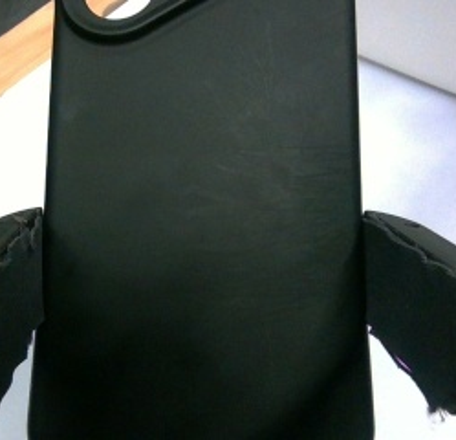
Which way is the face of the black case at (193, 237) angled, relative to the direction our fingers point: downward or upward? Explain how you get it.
Normal (right, down, forward): [0.16, -0.10, -0.98]
Fingers: [-0.15, -0.30, 0.94]
Result: Upward
